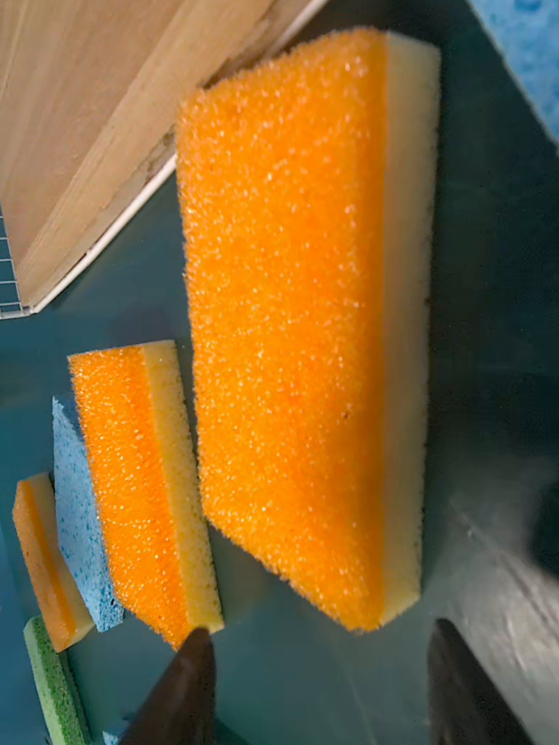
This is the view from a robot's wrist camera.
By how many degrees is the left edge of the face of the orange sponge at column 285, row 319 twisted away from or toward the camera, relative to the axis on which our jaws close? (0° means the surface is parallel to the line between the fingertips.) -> Away by 47°
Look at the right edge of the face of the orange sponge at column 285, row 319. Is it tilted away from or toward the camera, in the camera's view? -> Toward
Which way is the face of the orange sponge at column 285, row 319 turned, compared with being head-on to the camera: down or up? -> Down
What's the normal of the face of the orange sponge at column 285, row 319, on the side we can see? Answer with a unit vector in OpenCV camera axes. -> [-0.76, 0.20, -0.62]
